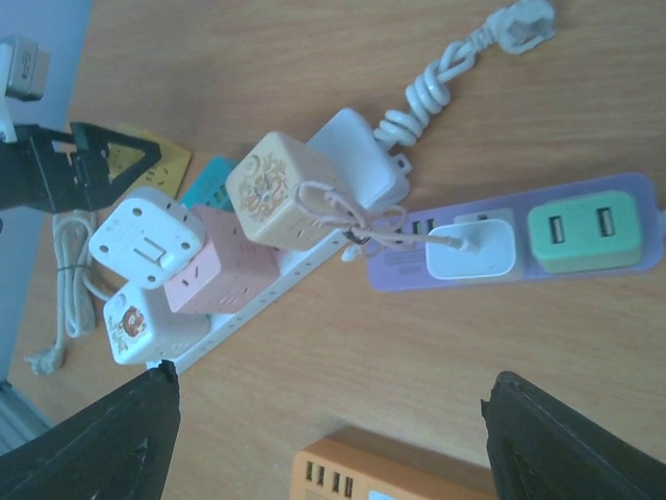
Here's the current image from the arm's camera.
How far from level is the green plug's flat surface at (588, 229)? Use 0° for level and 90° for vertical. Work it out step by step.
Normal (right, down, forward): [-0.57, -0.17, -0.81]
Up: [-0.54, -0.13, -0.83]
Result: 3°

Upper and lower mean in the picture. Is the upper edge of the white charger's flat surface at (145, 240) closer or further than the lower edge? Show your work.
Normal (right, down, forward): [0.05, 0.59, -0.81]
Result: closer

